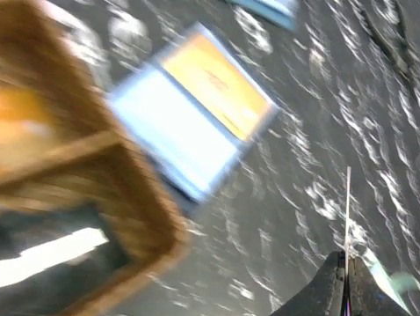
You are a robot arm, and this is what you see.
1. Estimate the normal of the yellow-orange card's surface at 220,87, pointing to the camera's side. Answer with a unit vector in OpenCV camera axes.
x=0.45, y=-0.28, z=-0.85
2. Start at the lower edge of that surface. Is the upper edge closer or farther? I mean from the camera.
farther
